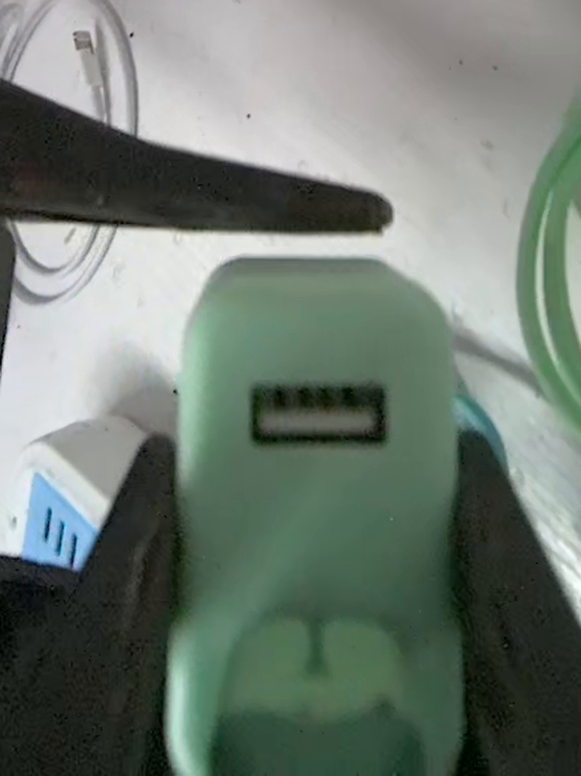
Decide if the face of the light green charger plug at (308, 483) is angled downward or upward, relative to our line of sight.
down
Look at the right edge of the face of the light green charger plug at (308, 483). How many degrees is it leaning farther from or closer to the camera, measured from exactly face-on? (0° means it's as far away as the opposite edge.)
farther by 2°
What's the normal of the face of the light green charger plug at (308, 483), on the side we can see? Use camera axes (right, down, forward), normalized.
[0.01, 0.17, -0.99]
